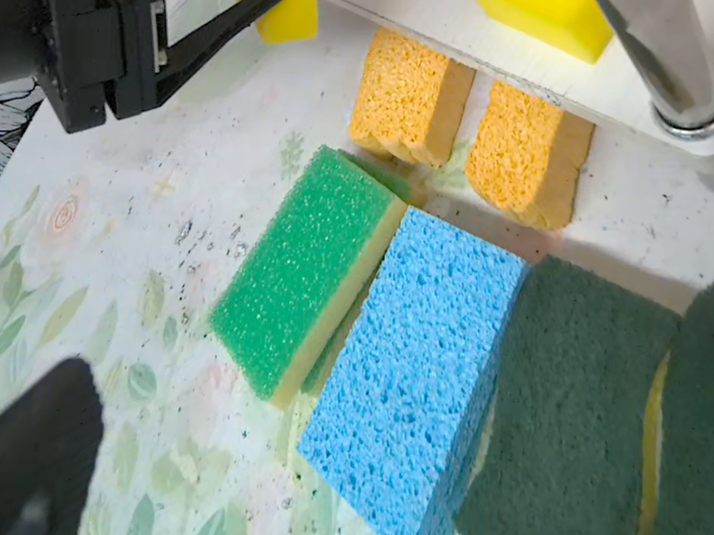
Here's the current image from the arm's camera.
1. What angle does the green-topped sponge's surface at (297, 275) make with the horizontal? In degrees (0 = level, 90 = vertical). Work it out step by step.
Normal (right, down, forward): [-0.58, -0.29, -0.77]
Up: [-0.60, -0.30, -0.74]
Result: 2 degrees.
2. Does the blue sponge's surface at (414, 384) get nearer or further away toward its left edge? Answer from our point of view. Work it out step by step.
Normal (right, down, forward): [-0.60, -0.29, -0.74]
Result: Further away.
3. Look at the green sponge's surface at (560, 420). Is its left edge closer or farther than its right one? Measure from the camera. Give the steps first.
Normal (right, down, forward): [-0.55, -0.27, -0.79]
Result: Farther.
